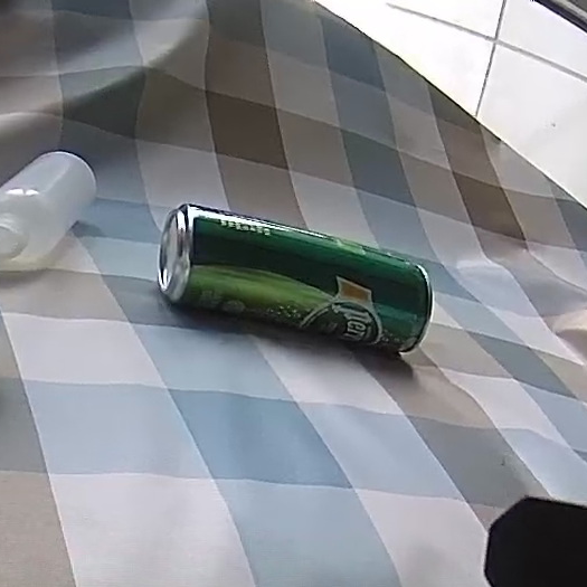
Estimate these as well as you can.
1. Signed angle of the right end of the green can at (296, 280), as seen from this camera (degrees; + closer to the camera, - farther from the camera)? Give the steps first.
Ends: right (430, 322); left (158, 248)
Axis, left to right (right, down, forward): [0.92, 0.21, 0.33]
Result: -20
